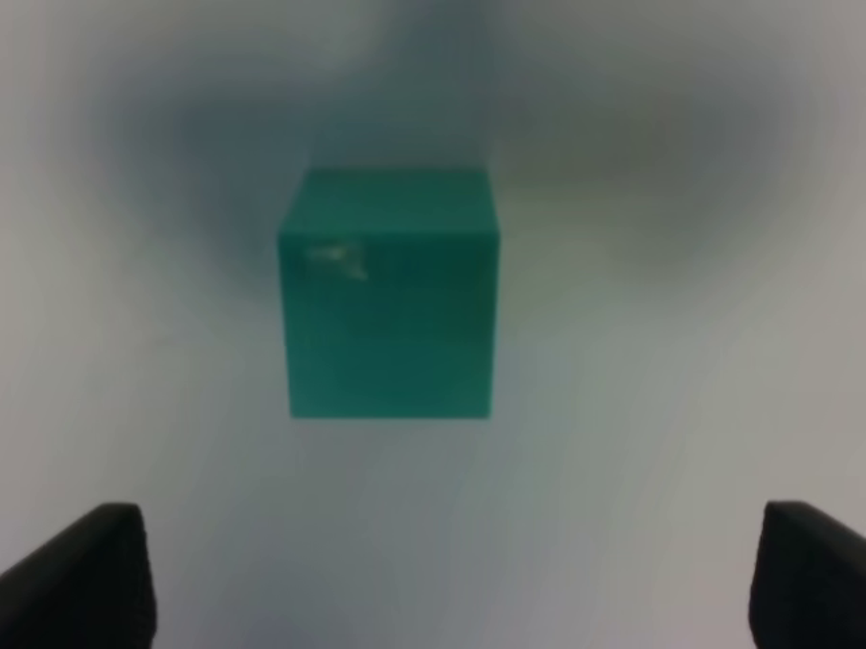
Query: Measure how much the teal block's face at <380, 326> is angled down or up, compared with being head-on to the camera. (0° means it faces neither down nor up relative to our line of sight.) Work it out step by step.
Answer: Normal (right, down, forward): (0.04, 0.41, -0.91)
Result: 24° down.
